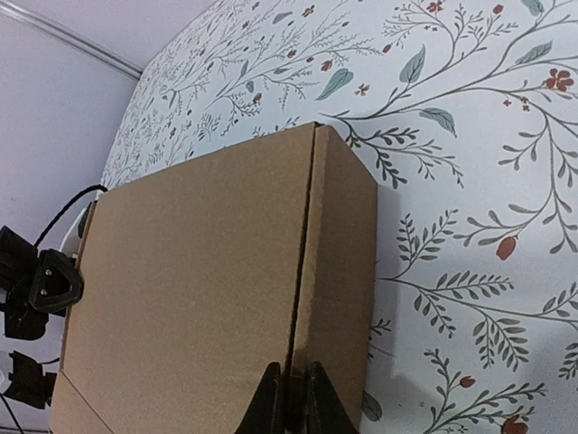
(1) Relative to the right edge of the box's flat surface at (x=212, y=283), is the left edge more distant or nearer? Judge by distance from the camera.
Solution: more distant
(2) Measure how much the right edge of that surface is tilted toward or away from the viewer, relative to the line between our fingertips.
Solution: toward by 33 degrees
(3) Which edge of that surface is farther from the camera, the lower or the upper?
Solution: upper
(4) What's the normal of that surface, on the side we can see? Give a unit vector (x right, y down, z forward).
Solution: [-0.56, -0.34, -0.76]
